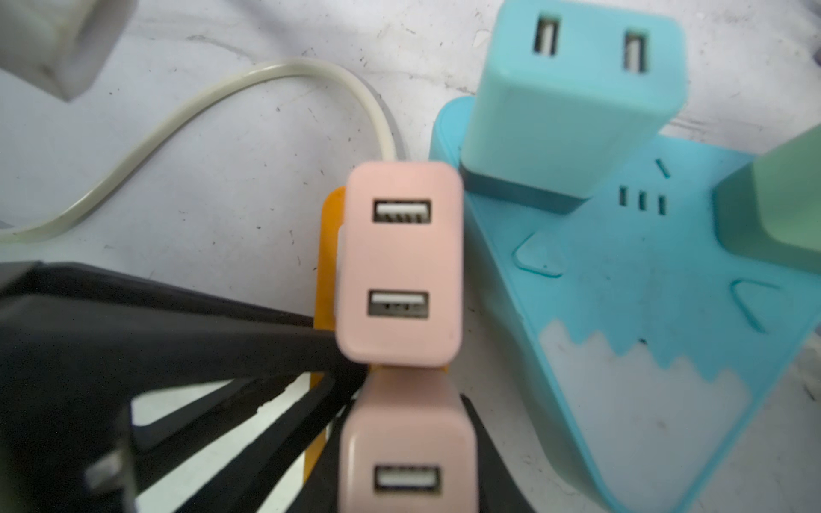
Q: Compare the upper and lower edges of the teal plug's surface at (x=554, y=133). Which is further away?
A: The lower edge.
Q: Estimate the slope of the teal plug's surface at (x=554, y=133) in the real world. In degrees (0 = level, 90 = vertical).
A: 77 deg.
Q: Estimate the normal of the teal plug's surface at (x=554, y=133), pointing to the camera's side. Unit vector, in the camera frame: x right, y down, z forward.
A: (-0.28, 0.91, -0.32)
